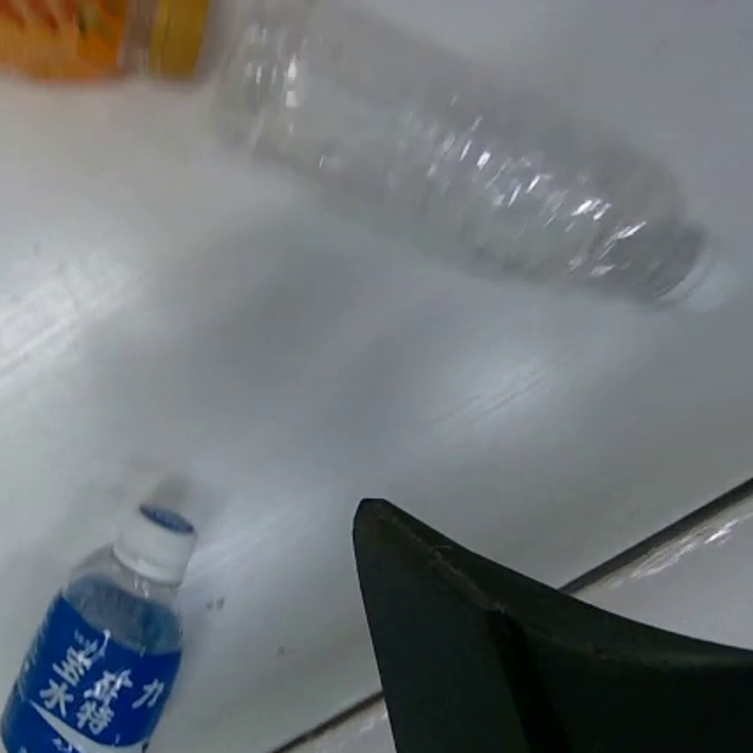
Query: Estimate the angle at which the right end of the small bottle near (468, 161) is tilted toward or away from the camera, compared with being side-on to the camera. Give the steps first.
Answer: Ends: right (731, 286); left (233, 51)
Axis, left to right (right, down, forward): [0.87, 0.38, 0.32]
Result: away from the camera by 20°
